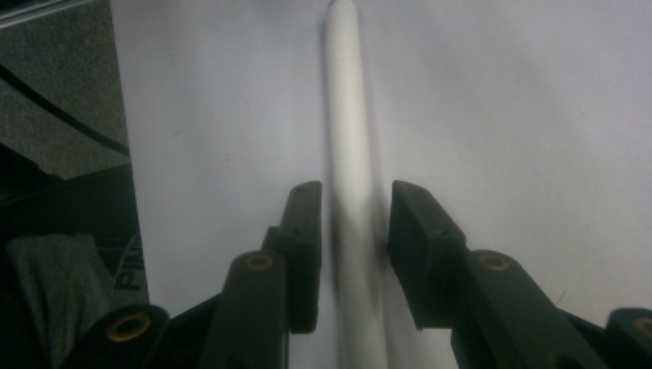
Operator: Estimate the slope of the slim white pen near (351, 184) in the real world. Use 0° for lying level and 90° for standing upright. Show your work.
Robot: Ends: upper (339, 0); lower (364, 368)
Axis, lower to upper (right, down, forward): (-0.05, -0.97, 0.26)
Up: (-0.03, -0.26, -0.96)
Result: 1°
